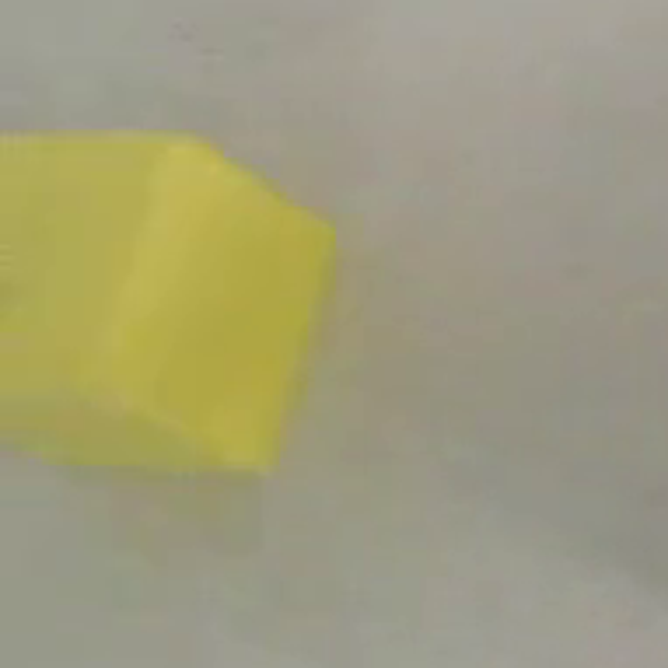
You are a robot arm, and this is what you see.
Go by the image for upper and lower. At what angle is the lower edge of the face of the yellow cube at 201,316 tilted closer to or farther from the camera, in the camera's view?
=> 2 degrees farther from the camera
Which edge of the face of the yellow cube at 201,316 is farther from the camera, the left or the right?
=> the right edge
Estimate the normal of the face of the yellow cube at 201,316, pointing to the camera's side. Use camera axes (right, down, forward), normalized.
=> x=0.79, y=0.02, z=-0.61
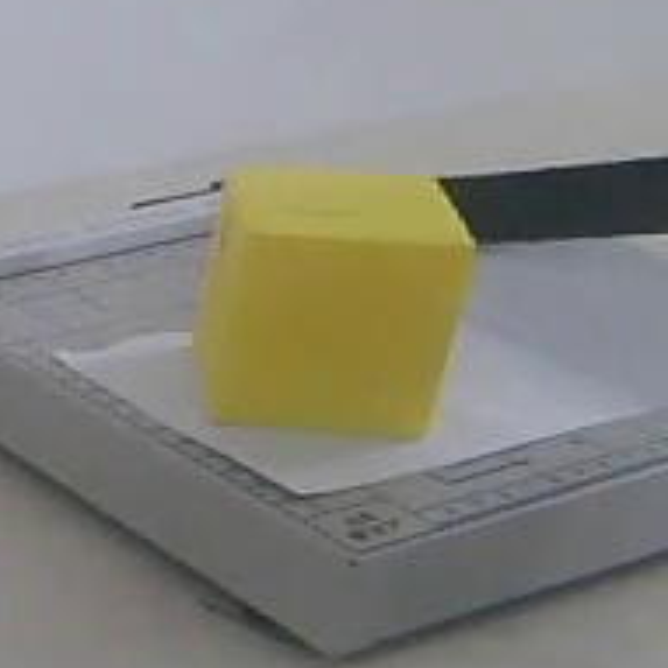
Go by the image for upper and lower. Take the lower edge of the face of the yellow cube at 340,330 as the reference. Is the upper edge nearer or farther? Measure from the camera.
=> nearer
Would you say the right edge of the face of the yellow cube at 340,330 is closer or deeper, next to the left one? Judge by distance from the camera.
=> deeper
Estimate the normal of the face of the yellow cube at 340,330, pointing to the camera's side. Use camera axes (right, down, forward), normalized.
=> x=0.14, y=0.40, z=-0.90
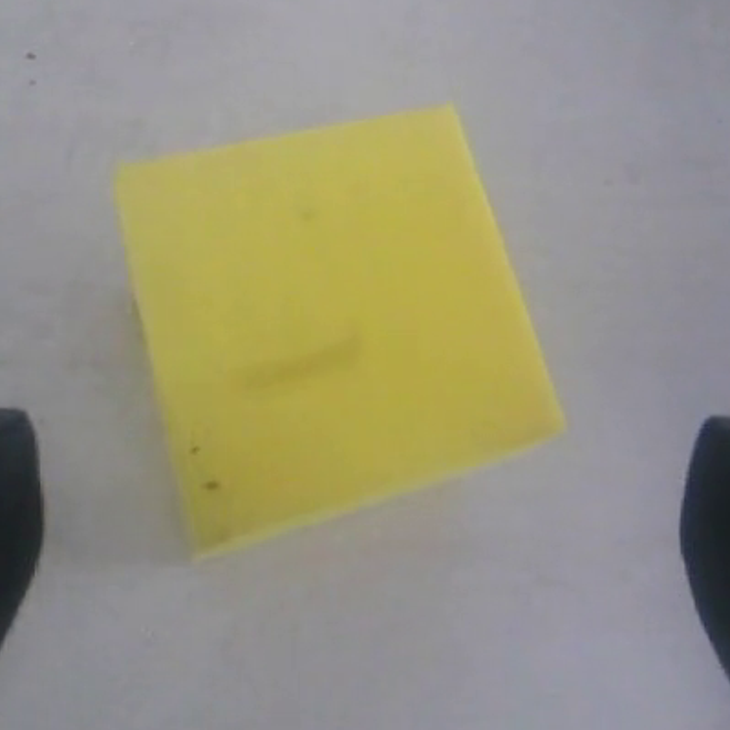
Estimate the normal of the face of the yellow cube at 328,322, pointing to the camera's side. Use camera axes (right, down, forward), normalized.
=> x=0.16, y=-0.23, z=-0.96
